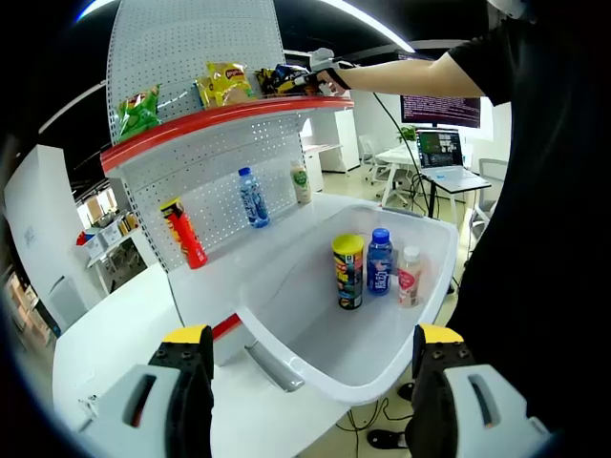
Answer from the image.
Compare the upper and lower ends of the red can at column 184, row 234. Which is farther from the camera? Lower.
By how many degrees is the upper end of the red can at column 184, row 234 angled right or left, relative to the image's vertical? 28° left.
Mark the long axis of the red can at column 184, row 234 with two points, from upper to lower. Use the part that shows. column 168, row 201 and column 202, row 265
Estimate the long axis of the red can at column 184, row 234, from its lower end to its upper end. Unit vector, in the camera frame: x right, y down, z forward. (-0.23, -0.84, -0.49)
